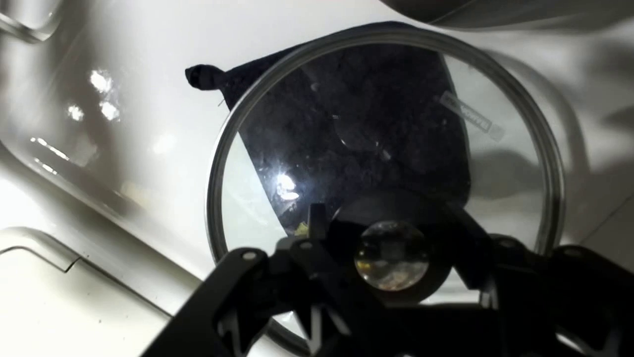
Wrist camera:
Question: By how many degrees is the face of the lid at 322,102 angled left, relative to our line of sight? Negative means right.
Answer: 2

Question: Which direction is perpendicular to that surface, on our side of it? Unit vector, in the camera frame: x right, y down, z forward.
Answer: (-0.06, 0.18, -0.98)

